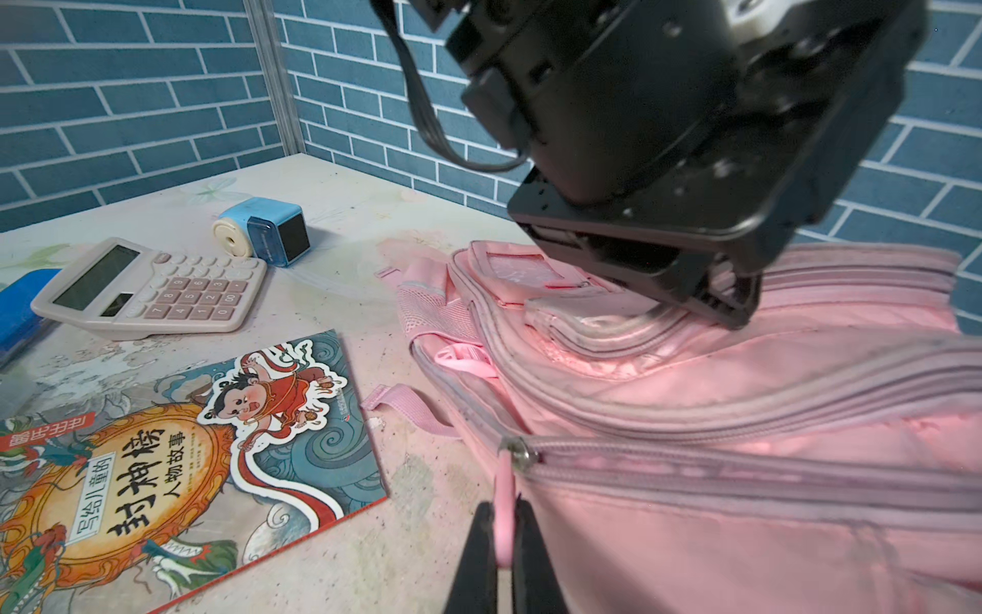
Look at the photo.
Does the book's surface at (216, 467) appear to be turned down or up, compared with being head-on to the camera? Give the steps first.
Normal (right, down, forward): [0.09, -0.78, -0.62]
Result: up
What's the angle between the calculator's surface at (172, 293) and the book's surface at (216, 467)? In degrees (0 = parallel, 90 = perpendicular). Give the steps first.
Normal (right, down, forward): [0.22, -0.78, -0.59]
Other normal: [0.09, -0.78, -0.62]
Result: 8°
